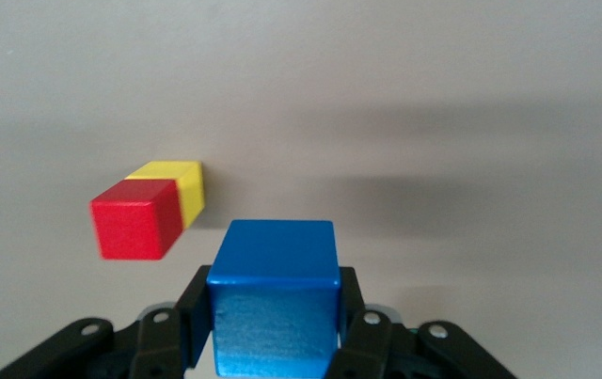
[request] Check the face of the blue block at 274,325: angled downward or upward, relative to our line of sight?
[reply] Down.
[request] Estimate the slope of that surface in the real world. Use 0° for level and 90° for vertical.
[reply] 4 deg.
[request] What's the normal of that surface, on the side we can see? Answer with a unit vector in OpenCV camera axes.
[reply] (-0.04, 0.32, -0.94)
